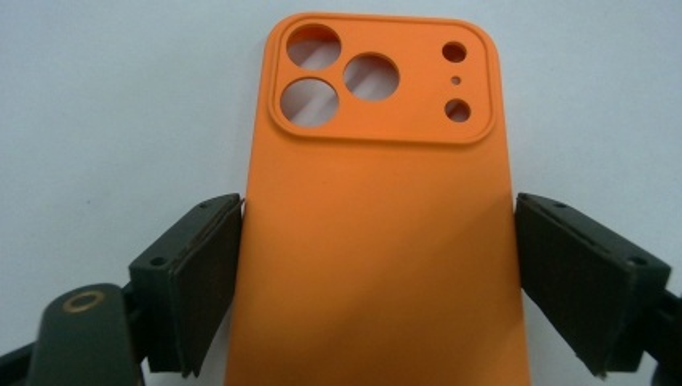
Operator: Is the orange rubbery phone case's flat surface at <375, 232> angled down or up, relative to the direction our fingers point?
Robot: up
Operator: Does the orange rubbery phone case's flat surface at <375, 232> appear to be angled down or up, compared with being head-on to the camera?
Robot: up
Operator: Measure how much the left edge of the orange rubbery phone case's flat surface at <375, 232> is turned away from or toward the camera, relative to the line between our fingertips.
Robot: 0°
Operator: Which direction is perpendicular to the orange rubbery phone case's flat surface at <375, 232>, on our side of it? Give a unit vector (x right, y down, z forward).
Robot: (0.01, -0.26, -0.97)
